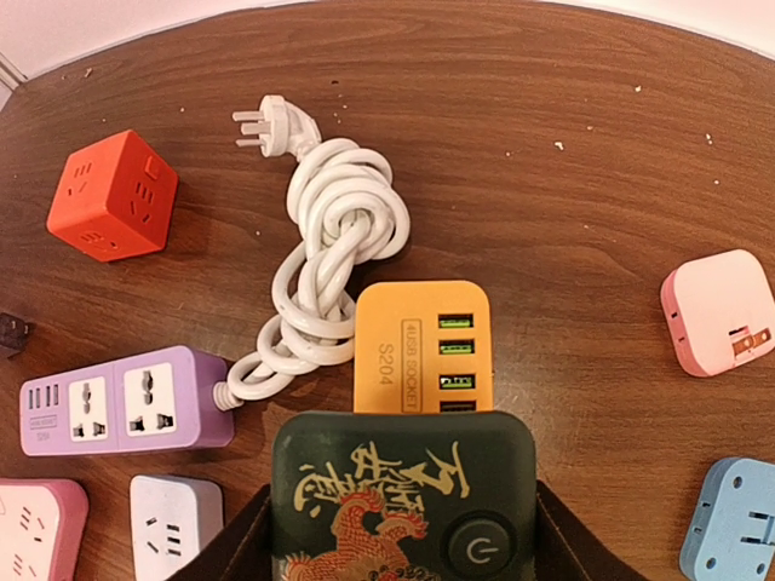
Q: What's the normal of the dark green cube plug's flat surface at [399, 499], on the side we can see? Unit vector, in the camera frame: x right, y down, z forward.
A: (-0.06, -0.36, -0.93)
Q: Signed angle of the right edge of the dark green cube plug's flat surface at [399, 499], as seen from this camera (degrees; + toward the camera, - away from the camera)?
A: 2
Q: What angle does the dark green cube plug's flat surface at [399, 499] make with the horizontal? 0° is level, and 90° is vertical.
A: 6°.
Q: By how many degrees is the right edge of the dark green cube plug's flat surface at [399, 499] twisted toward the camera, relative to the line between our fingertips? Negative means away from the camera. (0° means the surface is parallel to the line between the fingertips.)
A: 2
